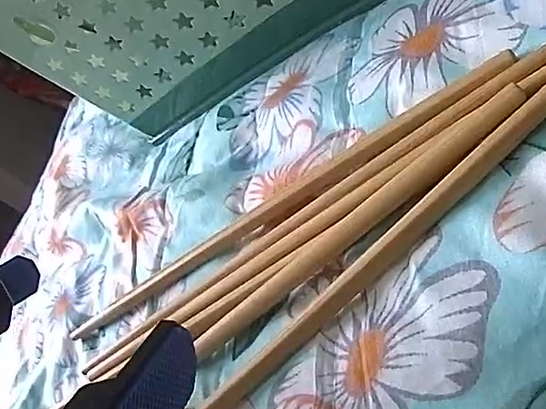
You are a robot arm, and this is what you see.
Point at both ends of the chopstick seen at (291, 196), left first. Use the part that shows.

(72, 341) and (515, 56)

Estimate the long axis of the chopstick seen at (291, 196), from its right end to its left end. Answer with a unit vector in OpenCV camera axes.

x=-0.72, y=0.46, z=0.53

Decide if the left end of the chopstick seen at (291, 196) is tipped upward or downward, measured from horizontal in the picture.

Down.

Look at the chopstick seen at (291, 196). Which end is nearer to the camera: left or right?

Right.

